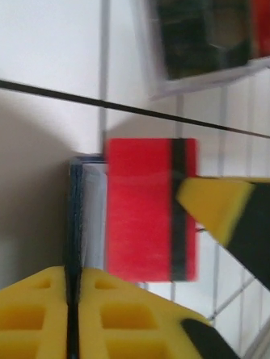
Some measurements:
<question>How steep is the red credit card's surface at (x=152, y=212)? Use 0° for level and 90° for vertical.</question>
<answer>43°</answer>
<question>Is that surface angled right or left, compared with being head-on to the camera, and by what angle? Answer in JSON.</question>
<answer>{"direction": "right", "degrees": 18}</answer>
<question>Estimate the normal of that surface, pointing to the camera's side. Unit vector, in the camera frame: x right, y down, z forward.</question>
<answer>(0.25, 0.01, -0.97)</answer>
